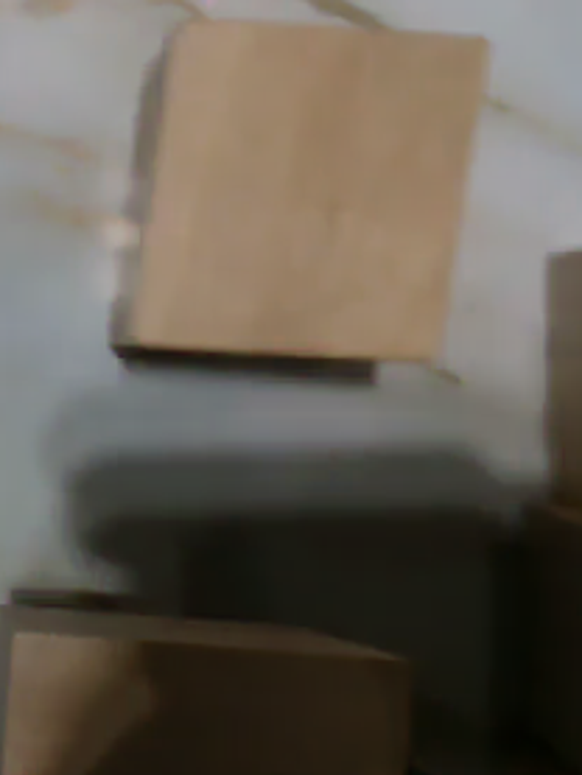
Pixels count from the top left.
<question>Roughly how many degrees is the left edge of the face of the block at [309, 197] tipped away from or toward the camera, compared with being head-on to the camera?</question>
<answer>15 degrees toward the camera</answer>
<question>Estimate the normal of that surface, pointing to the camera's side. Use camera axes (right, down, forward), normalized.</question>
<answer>(0.24, 0.07, -0.97)</answer>
